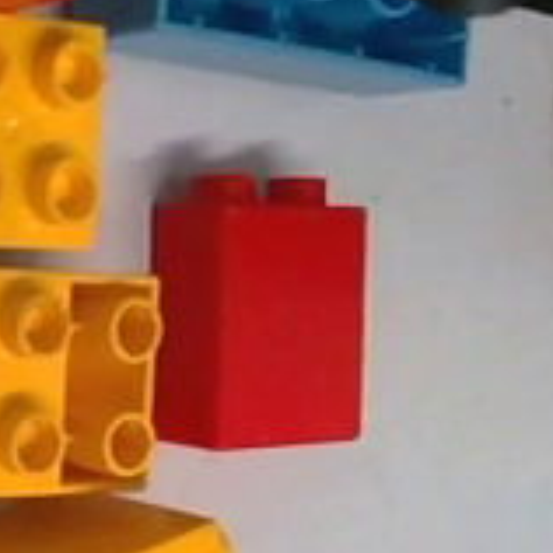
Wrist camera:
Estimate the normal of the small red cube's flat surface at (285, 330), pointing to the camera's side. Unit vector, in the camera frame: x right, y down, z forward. (0.72, 0.02, -0.69)
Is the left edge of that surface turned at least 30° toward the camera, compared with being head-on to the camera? Yes.
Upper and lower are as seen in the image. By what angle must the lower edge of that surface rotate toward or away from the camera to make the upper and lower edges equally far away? Turn it 4° toward the camera.
